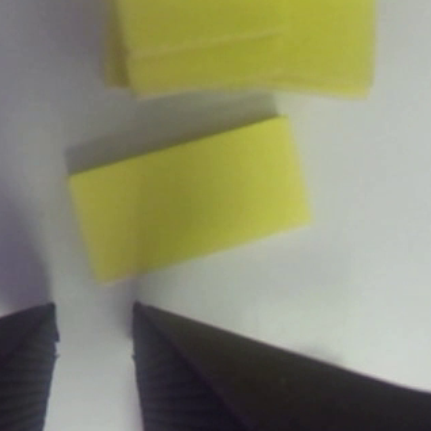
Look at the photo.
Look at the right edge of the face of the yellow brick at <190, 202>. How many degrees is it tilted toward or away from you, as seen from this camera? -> away by 7°
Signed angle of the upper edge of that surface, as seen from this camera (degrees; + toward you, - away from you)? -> 6
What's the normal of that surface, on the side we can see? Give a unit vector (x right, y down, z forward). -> x=0.15, y=0.13, z=-0.98
